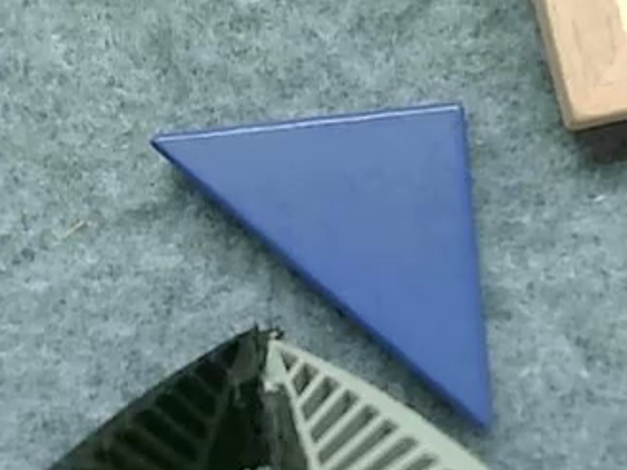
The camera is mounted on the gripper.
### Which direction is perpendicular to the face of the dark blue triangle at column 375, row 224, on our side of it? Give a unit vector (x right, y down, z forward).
x=-0.14, y=-0.07, z=-0.99

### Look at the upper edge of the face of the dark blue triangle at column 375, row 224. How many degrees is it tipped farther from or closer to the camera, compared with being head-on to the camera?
4 degrees farther from the camera

